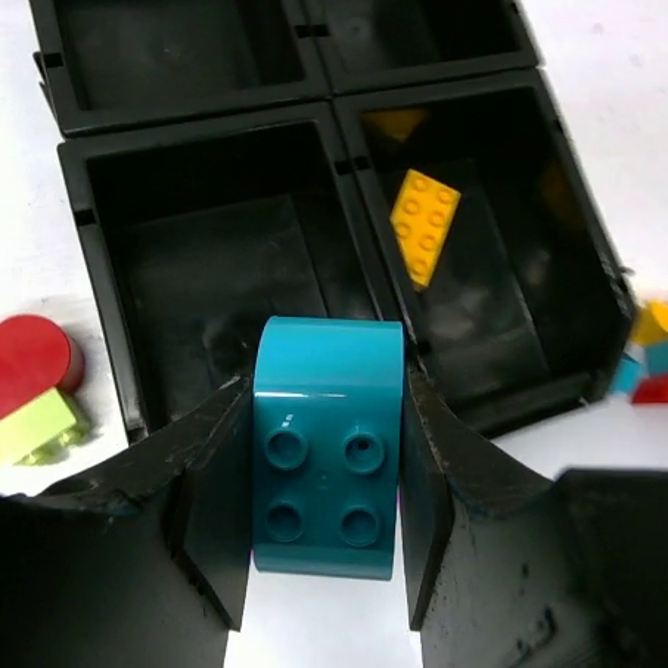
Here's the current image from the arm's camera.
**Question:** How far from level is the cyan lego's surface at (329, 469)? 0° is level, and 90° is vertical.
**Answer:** 24°

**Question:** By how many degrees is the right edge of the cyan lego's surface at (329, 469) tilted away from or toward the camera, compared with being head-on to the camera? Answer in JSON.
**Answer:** {"direction": "toward", "degrees": 1}

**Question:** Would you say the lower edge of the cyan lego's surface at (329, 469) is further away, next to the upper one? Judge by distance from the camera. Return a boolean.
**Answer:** True

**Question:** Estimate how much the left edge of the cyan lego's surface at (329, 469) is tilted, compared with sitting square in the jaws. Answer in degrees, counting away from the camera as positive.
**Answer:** -1

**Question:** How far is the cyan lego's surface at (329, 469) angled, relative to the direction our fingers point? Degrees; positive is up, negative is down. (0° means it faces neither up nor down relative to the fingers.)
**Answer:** 44

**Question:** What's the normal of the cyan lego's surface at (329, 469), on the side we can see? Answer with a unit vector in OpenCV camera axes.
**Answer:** (-0.01, 0.14, -0.99)

